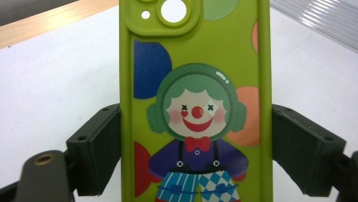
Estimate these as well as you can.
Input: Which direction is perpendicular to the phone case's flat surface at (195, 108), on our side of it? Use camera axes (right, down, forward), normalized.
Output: [-0.02, 0.04, -1.00]
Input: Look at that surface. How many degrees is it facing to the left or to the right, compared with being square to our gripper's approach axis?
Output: To the left by 1 degree
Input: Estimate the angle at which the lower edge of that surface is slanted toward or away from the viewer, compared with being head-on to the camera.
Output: Away from the viewer by 5 degrees
